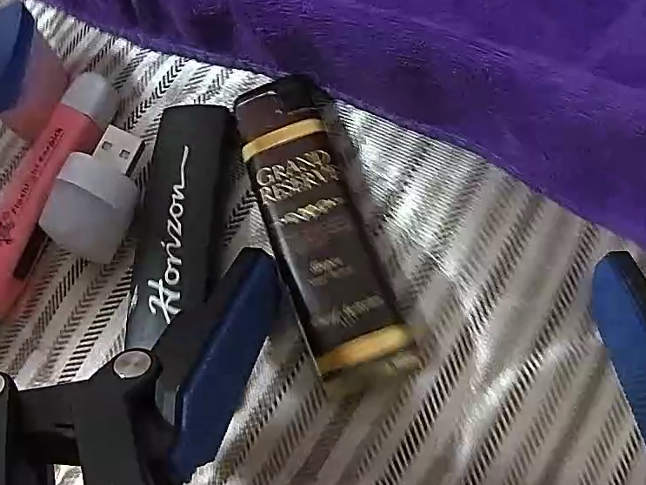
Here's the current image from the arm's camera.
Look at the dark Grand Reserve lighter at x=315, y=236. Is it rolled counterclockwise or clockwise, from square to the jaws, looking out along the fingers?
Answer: CCW.
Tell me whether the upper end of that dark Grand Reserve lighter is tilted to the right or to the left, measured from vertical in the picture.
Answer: Left.
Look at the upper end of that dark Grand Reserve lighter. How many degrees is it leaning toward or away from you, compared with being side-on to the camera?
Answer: 22° away.
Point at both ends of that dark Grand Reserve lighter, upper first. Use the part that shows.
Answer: x=266, y=84 and x=374, y=384
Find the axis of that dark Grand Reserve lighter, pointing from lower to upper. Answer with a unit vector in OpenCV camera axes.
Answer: x=-0.32, y=-0.89, z=0.33
